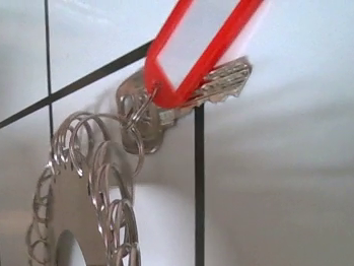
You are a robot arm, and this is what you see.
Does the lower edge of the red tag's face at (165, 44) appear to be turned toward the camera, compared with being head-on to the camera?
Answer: Yes.
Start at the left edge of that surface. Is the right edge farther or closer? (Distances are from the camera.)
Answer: Closer.
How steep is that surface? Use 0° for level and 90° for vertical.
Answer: 1 degree.
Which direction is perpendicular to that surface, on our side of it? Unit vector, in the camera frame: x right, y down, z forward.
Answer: x=-0.74, y=-0.08, z=-0.67
